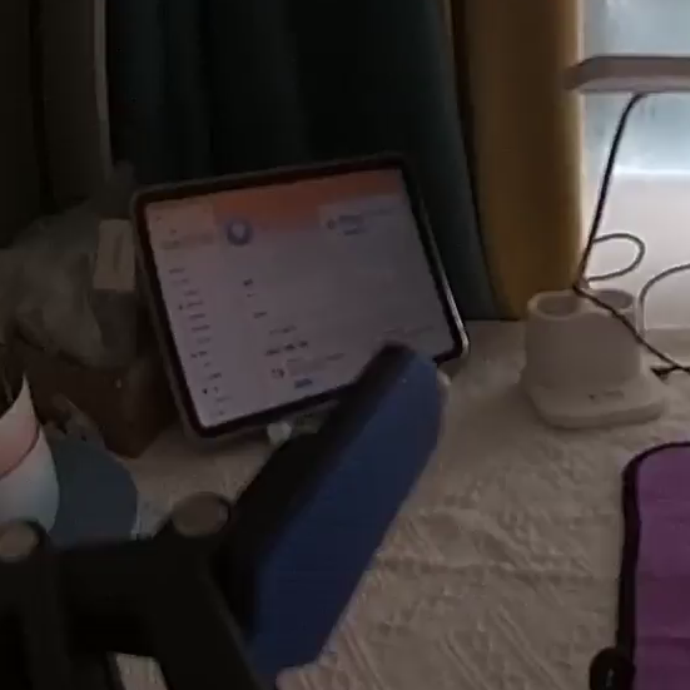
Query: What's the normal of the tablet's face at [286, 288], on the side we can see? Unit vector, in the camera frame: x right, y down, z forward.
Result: (0.36, -0.12, -0.92)
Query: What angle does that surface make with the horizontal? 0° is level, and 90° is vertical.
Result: 64°
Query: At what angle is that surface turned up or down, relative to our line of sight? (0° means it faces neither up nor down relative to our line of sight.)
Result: up by 11°
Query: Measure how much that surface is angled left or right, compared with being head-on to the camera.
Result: right by 18°
